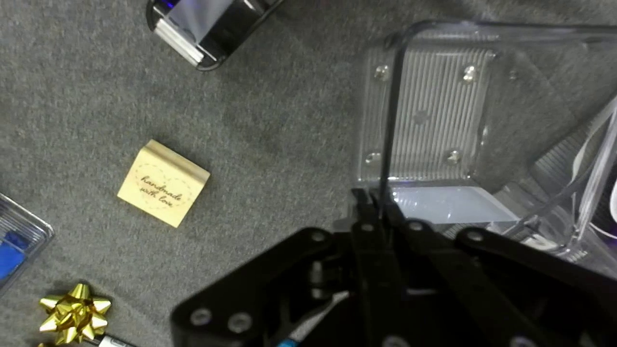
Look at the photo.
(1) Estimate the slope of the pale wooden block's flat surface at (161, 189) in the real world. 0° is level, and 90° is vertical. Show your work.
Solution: Normal (right, down, forward): (-0.02, 0.41, -0.91)
Up: (-0.04, 0.47, -0.88)
Result: 4 degrees
